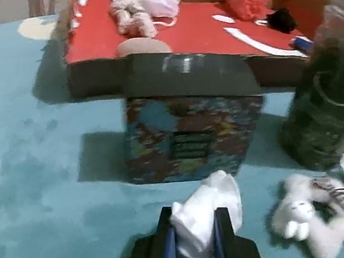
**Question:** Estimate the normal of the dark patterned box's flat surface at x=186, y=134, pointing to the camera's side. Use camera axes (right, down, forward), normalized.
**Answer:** [0.12, 0.70, -0.71]

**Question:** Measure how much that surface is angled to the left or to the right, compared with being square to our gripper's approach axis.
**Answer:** Right by 12°.

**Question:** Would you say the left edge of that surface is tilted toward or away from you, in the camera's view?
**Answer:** Toward.

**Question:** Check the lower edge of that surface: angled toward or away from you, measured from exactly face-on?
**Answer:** Away.

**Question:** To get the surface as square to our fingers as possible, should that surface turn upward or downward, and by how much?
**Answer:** Turn it up by 33°.

